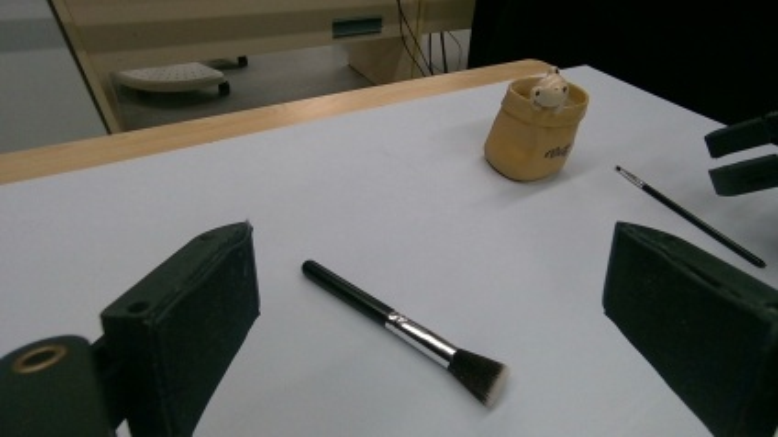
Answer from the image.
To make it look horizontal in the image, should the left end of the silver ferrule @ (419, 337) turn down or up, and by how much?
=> Turn it 33° down.
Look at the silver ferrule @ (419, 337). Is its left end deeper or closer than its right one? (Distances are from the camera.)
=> Deeper.
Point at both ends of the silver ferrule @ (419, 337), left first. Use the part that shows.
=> (387, 317) and (452, 358)
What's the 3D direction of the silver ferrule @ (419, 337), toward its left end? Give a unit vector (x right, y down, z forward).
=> (-0.81, -0.42, 0.42)
